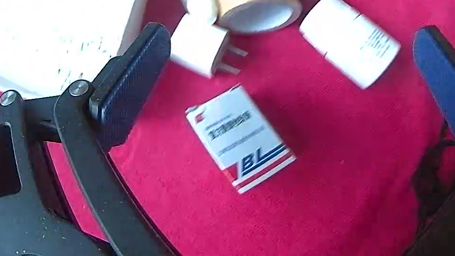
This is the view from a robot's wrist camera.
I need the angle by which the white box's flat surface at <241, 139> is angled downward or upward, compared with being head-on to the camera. Up by 7 degrees.
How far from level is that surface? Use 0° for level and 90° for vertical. 3 degrees.
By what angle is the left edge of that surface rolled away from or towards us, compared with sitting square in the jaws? Towards by 11 degrees.
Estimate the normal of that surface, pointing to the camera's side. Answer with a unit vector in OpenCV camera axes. (0.01, -0.15, -0.99)
